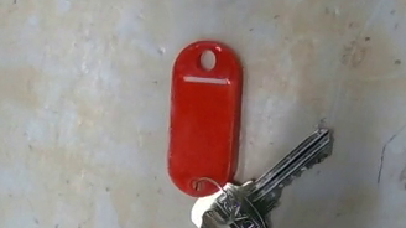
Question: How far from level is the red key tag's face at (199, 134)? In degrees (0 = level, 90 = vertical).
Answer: 1 degree.

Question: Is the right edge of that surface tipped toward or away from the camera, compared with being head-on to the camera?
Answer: Toward the camera.

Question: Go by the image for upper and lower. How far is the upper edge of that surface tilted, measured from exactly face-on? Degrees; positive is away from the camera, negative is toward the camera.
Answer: -7

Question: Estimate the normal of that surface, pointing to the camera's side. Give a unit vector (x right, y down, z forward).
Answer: x=-0.34, y=0.08, z=-0.94

